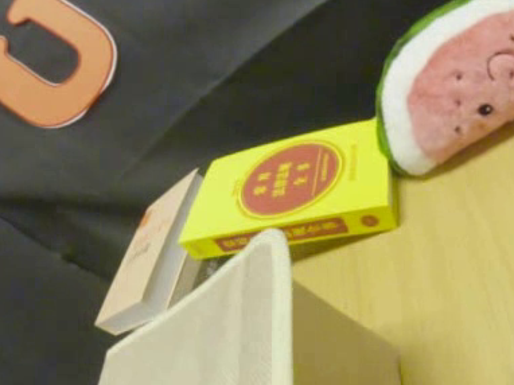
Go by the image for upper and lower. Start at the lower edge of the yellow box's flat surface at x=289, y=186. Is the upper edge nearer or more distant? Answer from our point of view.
More distant.
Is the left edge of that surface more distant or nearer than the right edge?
More distant.
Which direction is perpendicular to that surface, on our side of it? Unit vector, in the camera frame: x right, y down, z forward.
[-0.47, -0.67, -0.57]
